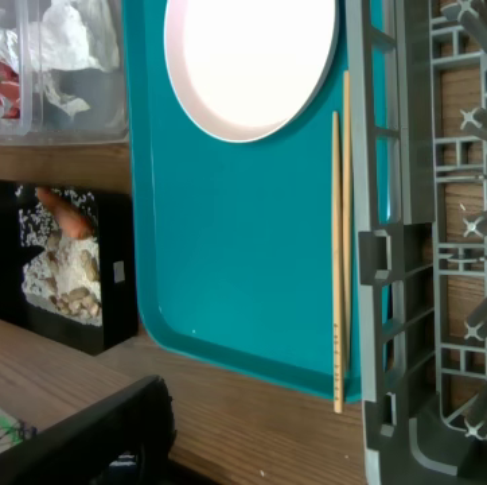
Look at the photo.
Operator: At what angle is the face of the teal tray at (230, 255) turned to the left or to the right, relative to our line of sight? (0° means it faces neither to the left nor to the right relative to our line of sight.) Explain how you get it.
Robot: Normal (right, down, forward): [-0.70, 0.11, -0.70]
Result: 47° left.
